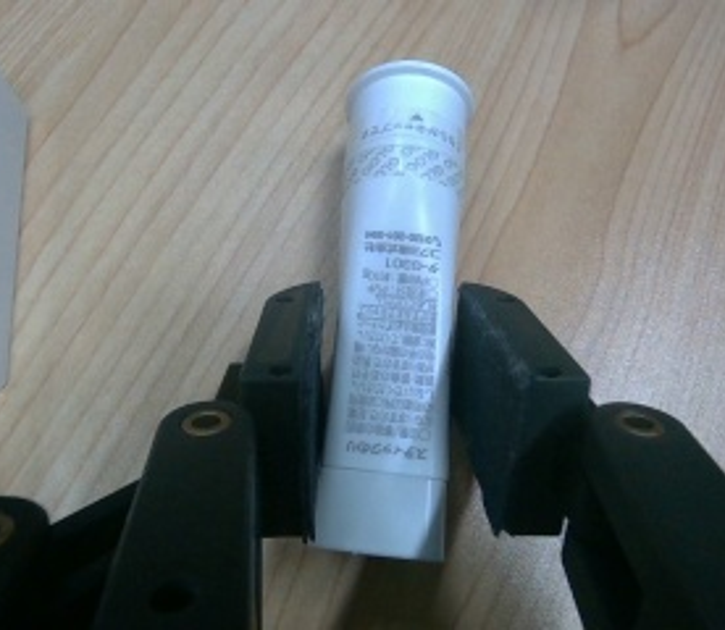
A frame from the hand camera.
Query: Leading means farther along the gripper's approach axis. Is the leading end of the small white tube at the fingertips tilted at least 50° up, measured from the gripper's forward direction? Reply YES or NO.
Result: YES
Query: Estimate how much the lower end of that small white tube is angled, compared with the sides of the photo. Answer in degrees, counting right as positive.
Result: -2
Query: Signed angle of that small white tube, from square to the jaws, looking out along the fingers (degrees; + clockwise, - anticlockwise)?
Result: 4
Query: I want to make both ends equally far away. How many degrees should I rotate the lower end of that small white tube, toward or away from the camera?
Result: turn it away from the camera by 17°
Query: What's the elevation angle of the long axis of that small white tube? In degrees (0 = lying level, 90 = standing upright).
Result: 10°
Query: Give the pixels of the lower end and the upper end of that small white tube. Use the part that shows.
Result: (x=381, y=556) and (x=401, y=61)
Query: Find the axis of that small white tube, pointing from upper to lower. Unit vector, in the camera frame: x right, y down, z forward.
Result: (-0.05, 0.97, -0.23)
